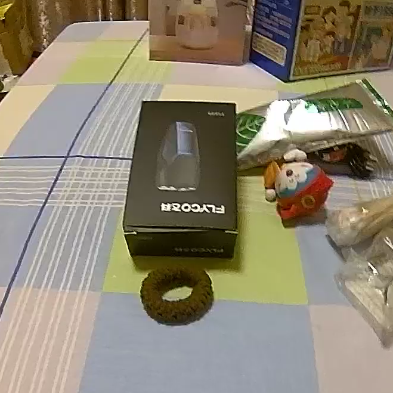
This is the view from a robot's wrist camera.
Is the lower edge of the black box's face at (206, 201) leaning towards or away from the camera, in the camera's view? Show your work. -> Normal (right, down, forward): [-0.01, -0.55, -0.83]
Result: towards the camera
